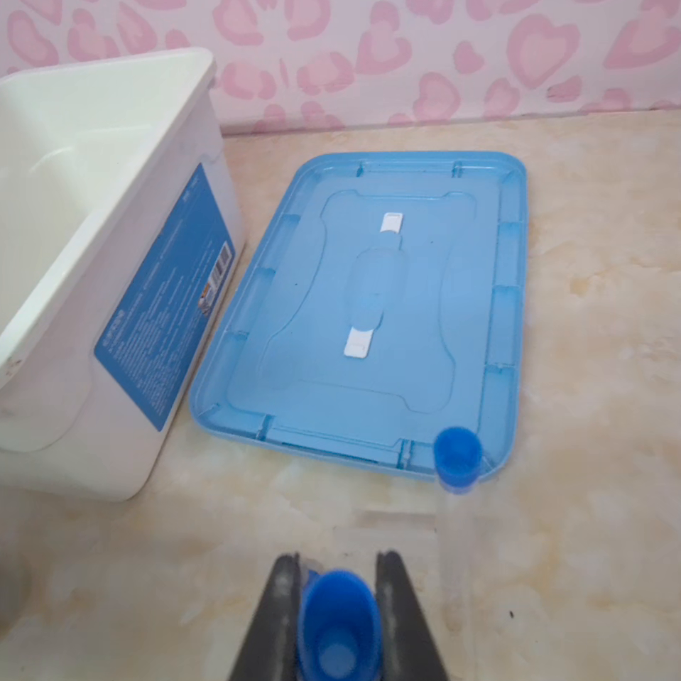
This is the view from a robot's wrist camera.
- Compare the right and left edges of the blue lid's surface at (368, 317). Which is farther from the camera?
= left
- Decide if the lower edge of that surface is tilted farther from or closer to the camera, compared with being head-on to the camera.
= closer
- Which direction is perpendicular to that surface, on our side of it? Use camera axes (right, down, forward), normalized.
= (-0.18, -0.60, -0.78)
